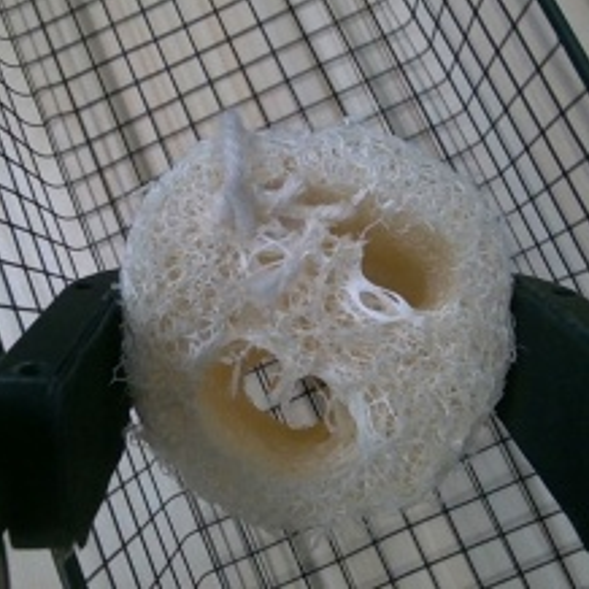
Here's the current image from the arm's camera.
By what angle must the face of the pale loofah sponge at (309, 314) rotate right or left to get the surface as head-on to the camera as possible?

Turn it left by 6 degrees.

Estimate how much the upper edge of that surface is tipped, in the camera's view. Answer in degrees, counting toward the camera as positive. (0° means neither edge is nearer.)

5

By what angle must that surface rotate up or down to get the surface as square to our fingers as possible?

Turn it down by 17 degrees.

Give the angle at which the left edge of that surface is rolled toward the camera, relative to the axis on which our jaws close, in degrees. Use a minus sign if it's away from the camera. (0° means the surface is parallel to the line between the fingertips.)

1

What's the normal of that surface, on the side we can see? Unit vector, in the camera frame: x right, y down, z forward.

[0.08, 0.06, -0.99]

